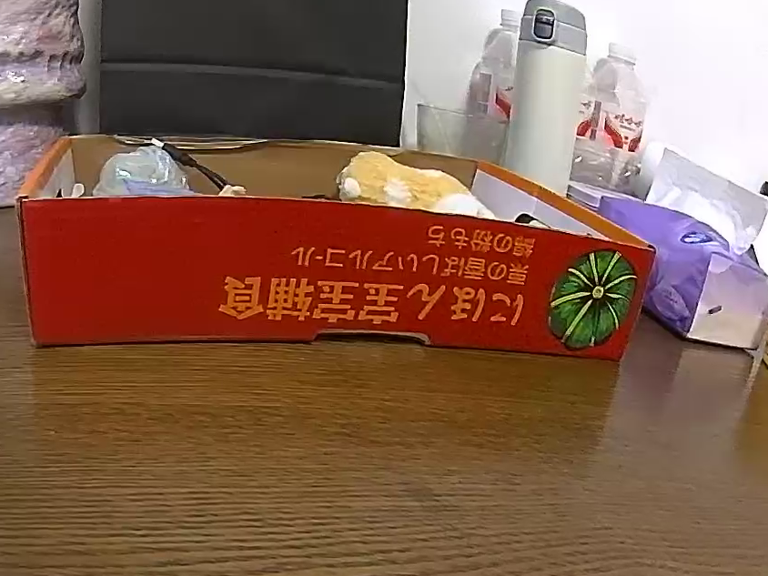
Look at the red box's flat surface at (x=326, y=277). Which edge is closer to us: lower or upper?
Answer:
Upper.
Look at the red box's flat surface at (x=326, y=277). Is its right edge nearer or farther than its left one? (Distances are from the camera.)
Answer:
Farther.
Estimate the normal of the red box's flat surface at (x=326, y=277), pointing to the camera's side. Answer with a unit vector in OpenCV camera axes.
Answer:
x=0.31, y=0.41, z=-0.86
